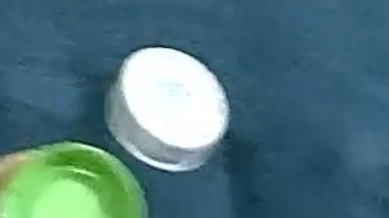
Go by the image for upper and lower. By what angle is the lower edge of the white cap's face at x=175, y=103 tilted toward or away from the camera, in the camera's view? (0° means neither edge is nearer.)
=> 30 degrees toward
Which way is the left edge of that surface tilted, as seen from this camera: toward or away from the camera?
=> toward
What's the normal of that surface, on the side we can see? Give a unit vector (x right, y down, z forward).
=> x=0.47, y=-0.44, z=-0.76
